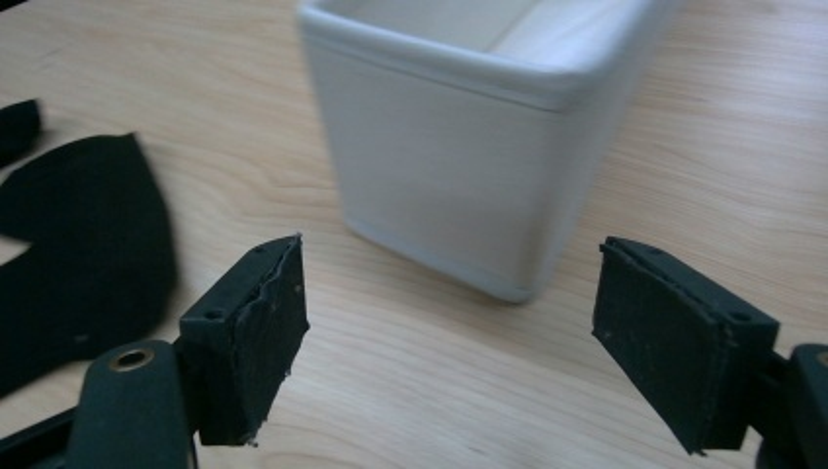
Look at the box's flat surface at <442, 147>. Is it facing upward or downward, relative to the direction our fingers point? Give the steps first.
Normal (right, down, forward): [-0.50, 0.66, -0.56]
Fingers: [-0.01, -0.30, 0.96]
Result: Downward
